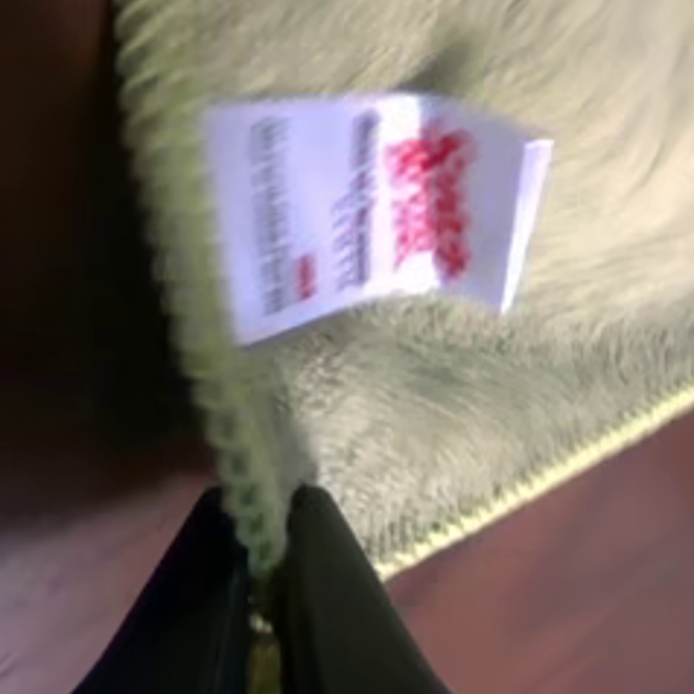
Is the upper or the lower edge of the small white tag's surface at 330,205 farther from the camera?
The lower edge
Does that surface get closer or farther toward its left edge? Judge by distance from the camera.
Closer
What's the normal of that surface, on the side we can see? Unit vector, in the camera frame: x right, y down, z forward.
(0.65, 0.47, -0.59)
